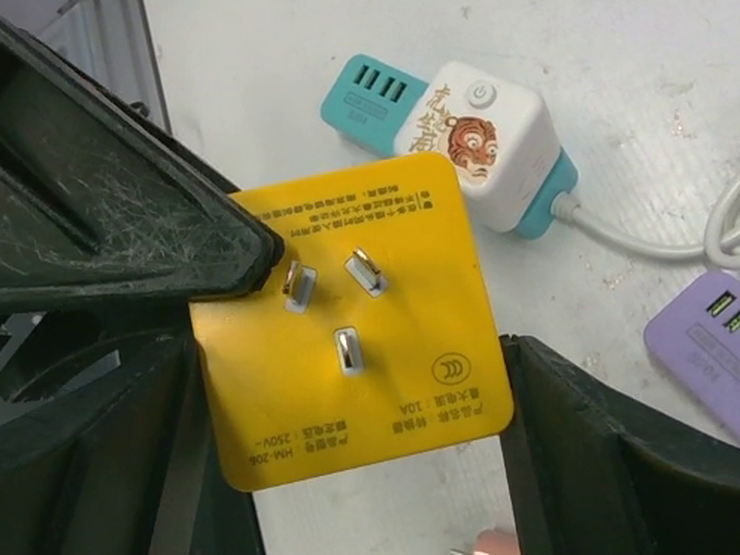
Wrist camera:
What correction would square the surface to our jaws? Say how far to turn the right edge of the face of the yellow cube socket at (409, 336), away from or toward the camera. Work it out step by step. Normal (right, down, forward): x=0.04, y=-0.13, z=-0.99
Line between the fingertips: x=1.00, y=0.00, z=0.01
Result: Turn it toward the camera by 2 deg
